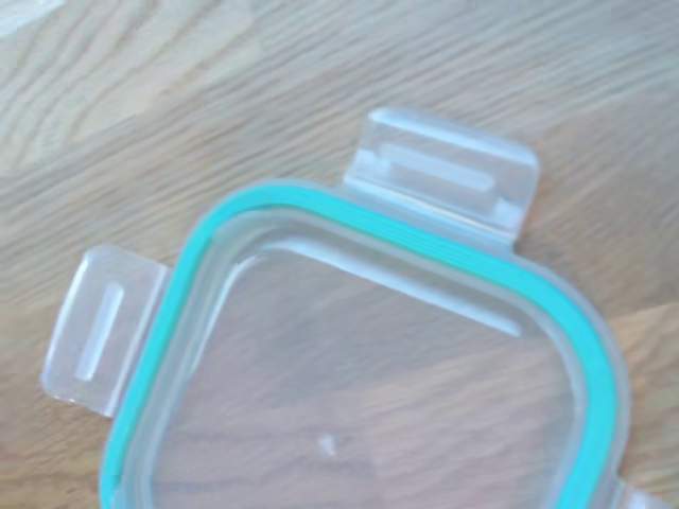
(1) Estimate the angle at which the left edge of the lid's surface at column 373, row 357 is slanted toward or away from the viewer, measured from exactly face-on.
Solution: 17 deg away
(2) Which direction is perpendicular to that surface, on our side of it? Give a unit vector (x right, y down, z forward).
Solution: (-0.35, -0.10, -0.93)
